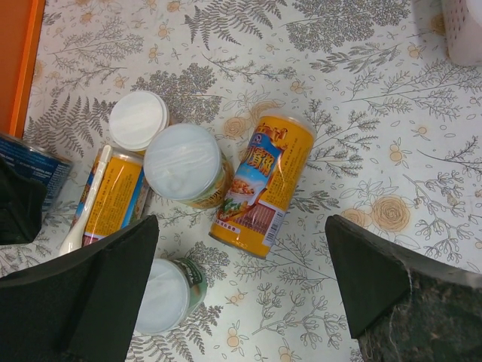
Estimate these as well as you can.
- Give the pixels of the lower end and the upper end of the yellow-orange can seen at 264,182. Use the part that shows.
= 239,249 and 289,114
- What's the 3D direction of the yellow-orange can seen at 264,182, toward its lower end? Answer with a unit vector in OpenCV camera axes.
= (-0.36, 0.93, -0.13)
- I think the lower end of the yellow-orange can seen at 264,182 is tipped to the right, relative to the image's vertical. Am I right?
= No.
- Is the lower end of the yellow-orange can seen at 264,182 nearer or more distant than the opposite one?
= Nearer.
